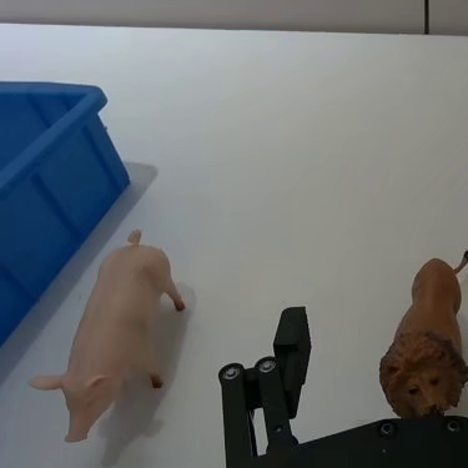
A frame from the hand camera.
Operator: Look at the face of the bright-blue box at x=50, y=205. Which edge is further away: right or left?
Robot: right
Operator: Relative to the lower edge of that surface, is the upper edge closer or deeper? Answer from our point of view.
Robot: closer
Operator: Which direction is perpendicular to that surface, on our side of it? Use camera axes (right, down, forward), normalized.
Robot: x=0.92, y=0.12, z=-0.37
